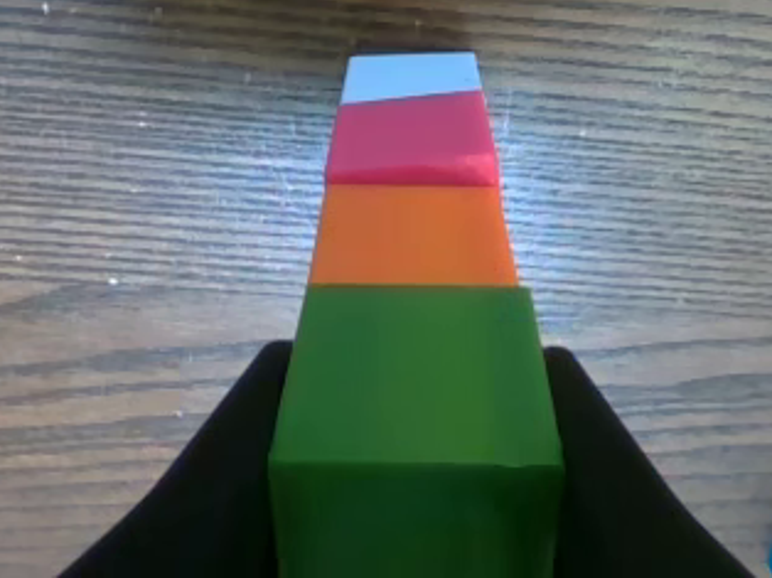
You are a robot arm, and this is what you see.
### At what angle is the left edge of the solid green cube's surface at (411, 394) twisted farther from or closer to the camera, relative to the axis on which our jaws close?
farther by 1 degree

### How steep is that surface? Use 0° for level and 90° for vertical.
85 degrees

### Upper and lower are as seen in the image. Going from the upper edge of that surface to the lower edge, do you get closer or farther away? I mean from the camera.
closer

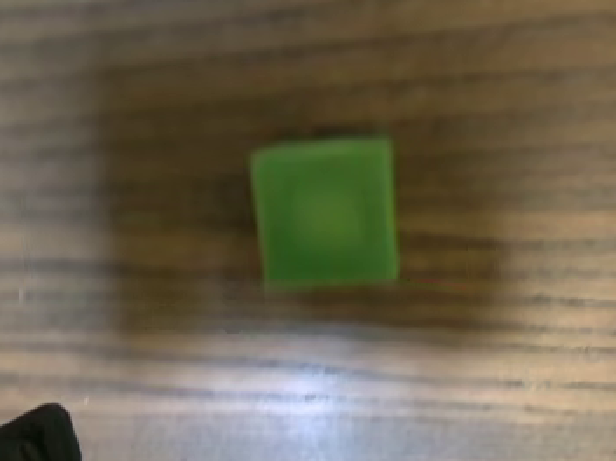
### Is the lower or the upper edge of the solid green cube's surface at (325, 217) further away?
lower

